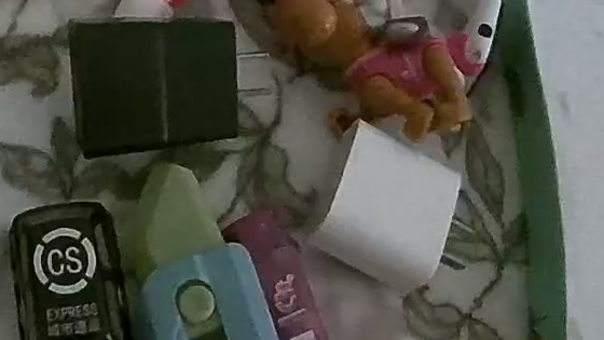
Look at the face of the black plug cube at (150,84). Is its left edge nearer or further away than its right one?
Nearer.
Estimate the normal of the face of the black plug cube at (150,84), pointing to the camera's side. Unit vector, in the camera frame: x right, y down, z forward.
x=0.47, y=0.22, z=-0.86
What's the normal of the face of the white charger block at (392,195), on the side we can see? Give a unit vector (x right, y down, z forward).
x=0.31, y=-0.33, z=-0.89
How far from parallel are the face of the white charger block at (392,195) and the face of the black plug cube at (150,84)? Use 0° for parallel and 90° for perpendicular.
34°.
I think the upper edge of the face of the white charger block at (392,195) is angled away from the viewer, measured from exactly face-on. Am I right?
Yes.
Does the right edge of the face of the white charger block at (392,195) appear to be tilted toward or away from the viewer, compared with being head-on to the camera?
Away.
